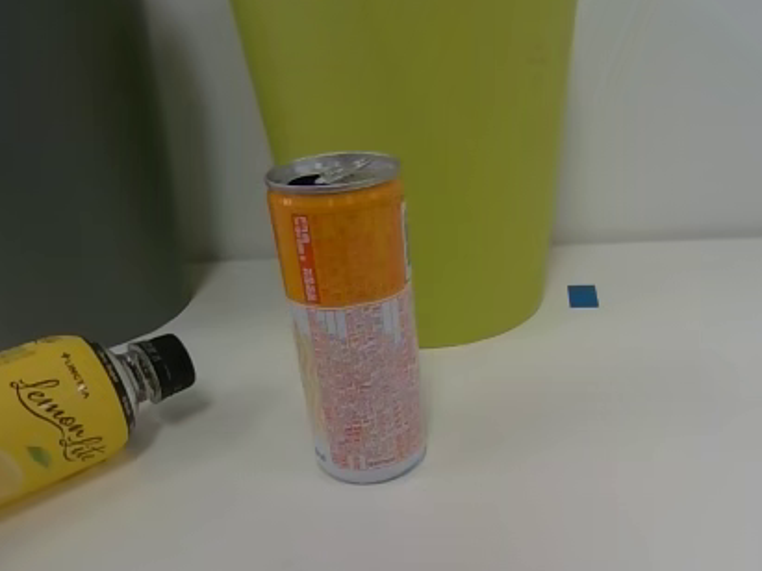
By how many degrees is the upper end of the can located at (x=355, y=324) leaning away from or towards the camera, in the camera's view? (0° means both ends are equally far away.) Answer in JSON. {"direction": "towards", "degrees": 26}
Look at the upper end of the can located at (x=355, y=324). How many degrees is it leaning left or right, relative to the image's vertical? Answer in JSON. {"direction": "left", "degrees": 9}
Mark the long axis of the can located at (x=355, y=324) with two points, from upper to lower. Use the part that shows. (x=329, y=154) and (x=379, y=482)
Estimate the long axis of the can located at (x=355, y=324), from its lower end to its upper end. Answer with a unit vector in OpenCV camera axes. [-0.11, -0.92, -0.38]
